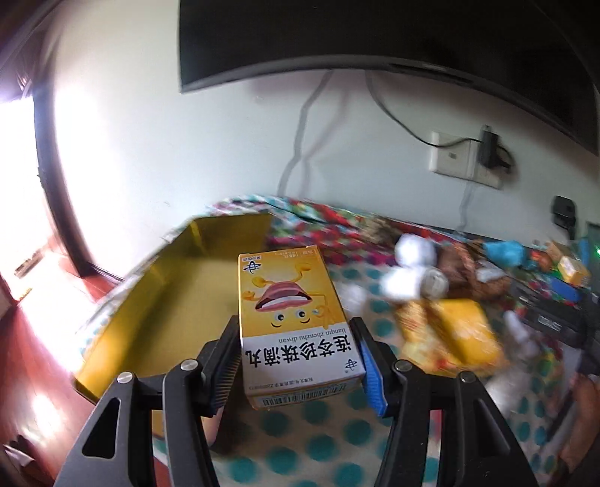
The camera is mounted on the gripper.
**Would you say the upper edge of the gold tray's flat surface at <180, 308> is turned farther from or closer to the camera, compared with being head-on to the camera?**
Farther.

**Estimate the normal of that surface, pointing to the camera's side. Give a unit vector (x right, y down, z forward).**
x=0.00, y=-0.86, z=-0.52

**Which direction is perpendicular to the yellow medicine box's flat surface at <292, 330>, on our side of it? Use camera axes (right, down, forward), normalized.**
x=0.00, y=-0.78, z=-0.62

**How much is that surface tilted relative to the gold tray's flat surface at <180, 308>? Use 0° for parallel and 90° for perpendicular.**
7°.

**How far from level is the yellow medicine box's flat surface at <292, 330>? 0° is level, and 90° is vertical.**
8°.

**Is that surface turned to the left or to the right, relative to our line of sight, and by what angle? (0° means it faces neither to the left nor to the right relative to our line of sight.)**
2° left.

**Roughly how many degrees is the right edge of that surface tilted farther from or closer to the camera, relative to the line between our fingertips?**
1° closer.

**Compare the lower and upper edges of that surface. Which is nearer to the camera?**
Lower.

